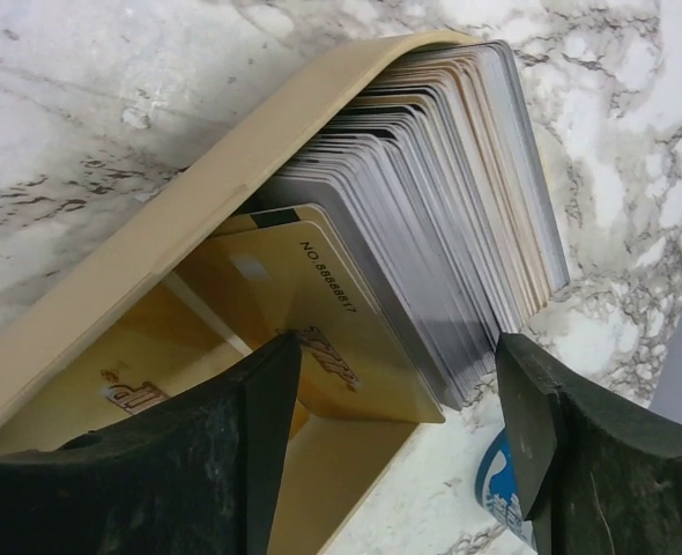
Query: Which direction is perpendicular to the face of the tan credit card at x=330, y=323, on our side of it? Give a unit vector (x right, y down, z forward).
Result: x=-0.46, y=0.70, z=-0.55
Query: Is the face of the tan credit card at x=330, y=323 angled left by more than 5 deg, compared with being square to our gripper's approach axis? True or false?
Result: True
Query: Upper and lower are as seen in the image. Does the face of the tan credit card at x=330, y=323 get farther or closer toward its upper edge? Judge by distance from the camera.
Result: Closer
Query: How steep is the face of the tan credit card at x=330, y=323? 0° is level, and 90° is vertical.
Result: 67 deg
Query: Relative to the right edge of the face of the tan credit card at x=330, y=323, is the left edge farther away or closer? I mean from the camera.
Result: Farther away
